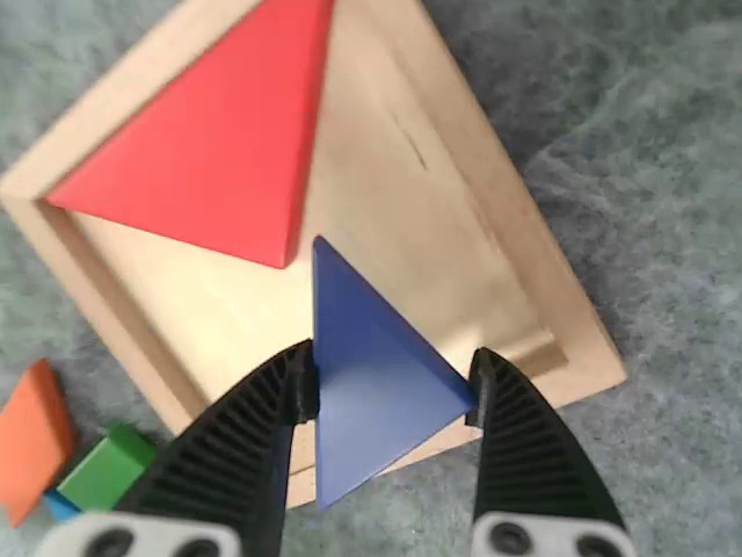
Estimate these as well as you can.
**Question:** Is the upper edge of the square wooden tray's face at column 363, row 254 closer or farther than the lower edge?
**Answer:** Closer

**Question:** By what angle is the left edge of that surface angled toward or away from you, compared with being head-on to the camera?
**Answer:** 17° away

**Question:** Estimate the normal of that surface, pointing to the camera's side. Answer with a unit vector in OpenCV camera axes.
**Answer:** (-0.27, 0.32, -0.91)

